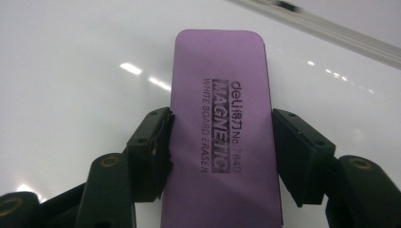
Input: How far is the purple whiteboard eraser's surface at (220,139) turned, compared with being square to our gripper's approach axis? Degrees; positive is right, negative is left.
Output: -2
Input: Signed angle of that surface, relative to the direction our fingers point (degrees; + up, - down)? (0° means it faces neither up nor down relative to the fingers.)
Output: 36
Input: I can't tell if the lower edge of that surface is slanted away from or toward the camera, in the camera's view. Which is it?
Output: toward
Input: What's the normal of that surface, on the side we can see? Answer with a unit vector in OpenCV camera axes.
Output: [-0.02, -0.31, -0.95]
